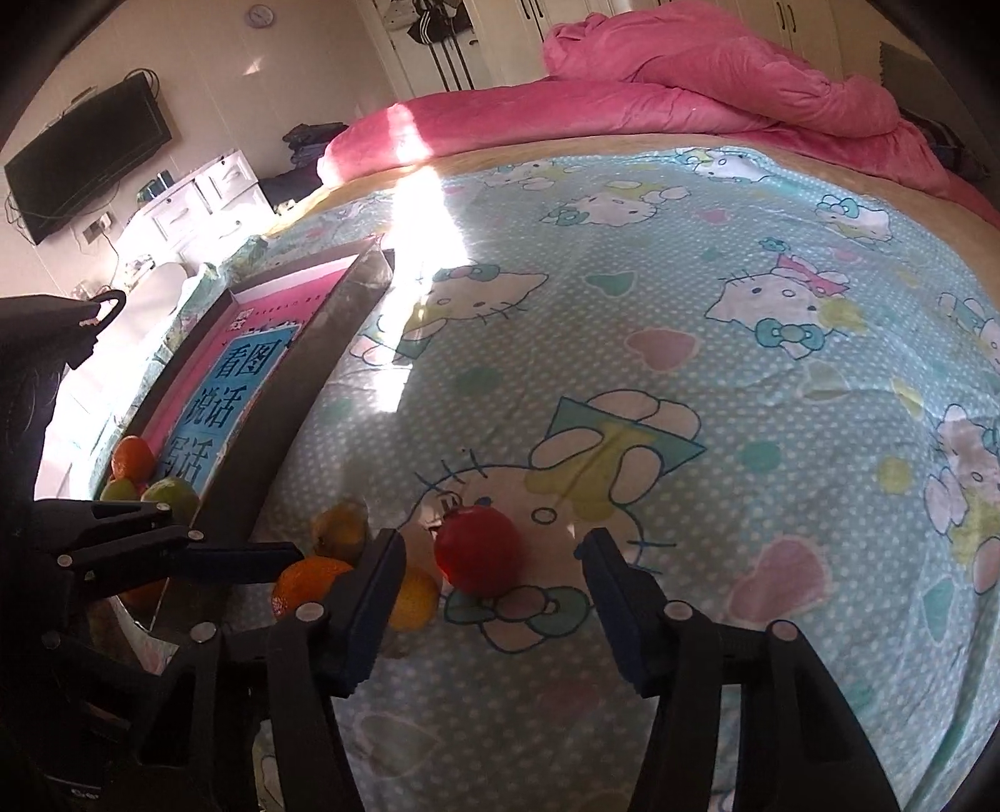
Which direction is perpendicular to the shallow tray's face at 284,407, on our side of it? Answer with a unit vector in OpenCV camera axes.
x=0.94, y=0.05, z=-0.33
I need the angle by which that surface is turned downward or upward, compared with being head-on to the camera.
2° down
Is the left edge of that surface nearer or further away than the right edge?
nearer
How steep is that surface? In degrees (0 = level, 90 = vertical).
88°
